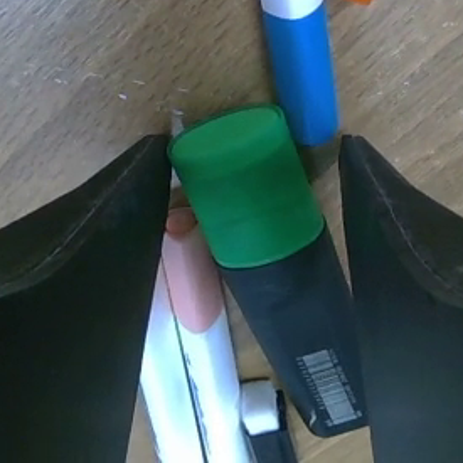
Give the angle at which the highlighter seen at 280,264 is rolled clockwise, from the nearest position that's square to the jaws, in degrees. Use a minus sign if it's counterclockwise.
-21
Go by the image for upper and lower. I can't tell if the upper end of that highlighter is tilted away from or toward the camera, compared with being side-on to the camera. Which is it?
Toward
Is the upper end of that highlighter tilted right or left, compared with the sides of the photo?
Left
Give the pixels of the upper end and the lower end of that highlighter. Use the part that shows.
220,114 and 347,433
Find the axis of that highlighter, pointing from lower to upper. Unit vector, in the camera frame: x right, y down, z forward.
(-0.35, -0.79, -0.51)
